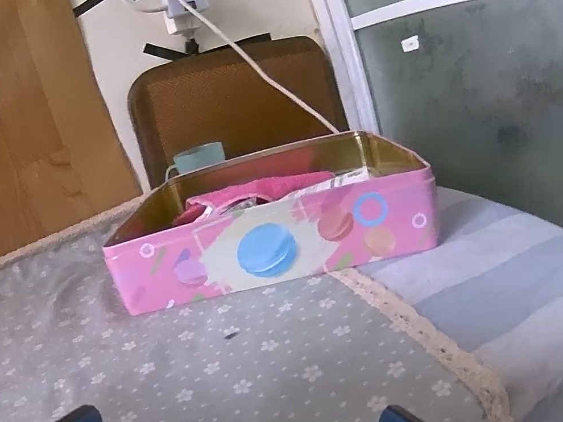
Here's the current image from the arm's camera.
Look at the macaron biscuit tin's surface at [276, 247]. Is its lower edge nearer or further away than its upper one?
further away

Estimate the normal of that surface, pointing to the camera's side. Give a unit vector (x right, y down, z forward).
x=0.00, y=0.26, z=-0.96

